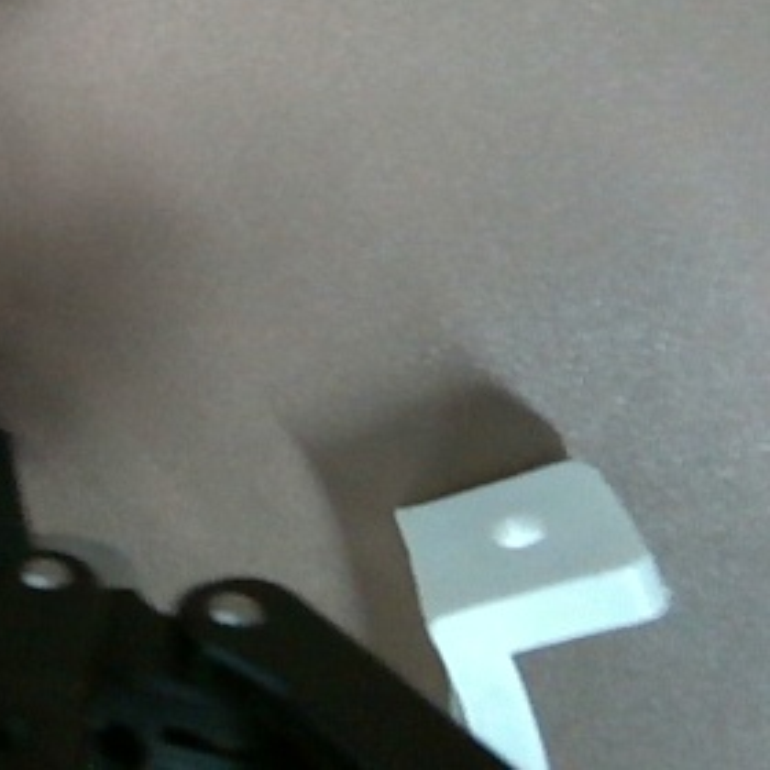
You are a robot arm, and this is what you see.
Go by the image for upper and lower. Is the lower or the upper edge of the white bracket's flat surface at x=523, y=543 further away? Upper.
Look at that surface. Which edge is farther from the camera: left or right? Left.
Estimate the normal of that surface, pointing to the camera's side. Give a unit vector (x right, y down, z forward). x=-0.32, y=-0.84, z=-0.44
